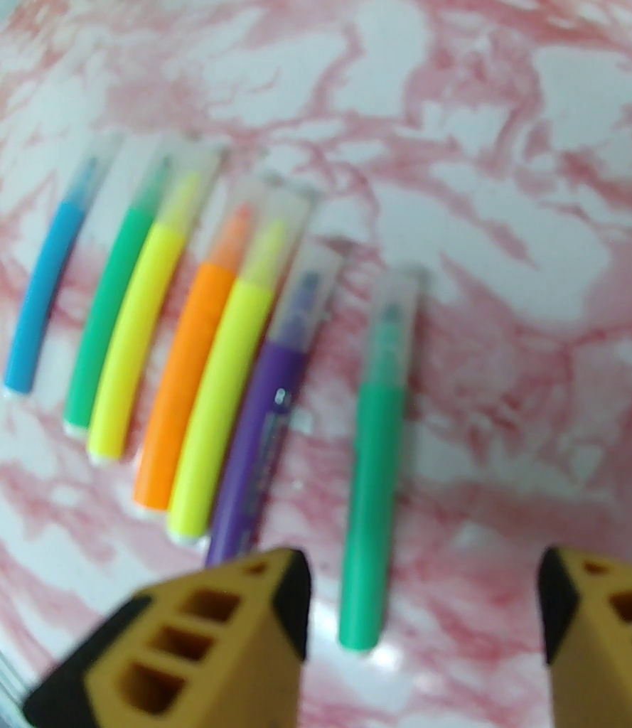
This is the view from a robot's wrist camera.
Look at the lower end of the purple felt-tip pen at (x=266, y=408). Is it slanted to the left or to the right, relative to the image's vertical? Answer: to the left
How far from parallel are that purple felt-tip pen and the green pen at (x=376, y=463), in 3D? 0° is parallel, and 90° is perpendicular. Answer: 11 degrees
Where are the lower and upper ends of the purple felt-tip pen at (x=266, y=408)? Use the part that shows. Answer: (x=224, y=571) and (x=322, y=245)
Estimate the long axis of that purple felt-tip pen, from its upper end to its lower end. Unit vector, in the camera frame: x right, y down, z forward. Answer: [-0.31, 0.95, -0.05]
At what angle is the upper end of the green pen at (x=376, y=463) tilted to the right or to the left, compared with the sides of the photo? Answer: to the right by 6 degrees
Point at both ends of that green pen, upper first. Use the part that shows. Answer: (x=398, y=269) and (x=359, y=651)
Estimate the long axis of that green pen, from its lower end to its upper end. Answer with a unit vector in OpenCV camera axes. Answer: [0.14, -0.98, 0.12]
